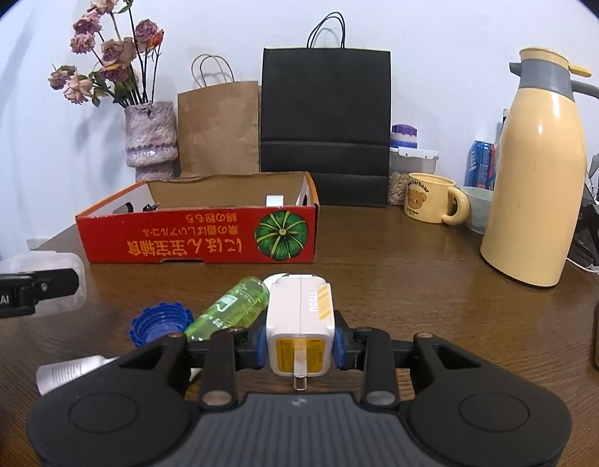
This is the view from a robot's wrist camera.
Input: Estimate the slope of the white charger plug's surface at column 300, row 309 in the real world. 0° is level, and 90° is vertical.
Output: 7°.
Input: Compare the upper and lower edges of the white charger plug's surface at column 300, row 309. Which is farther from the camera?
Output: The upper edge.
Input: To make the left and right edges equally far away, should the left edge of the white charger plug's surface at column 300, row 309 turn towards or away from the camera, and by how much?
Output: Turn it 1° away from the camera.
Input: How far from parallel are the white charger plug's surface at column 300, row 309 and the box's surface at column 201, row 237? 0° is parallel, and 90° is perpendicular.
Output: 86°.
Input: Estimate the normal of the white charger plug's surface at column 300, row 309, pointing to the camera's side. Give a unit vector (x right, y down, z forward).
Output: (0.01, -0.87, -0.49)
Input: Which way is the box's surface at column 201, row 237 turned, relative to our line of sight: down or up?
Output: Down.
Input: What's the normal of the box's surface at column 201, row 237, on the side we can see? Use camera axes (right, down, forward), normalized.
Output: (0.03, 0.43, -0.90)
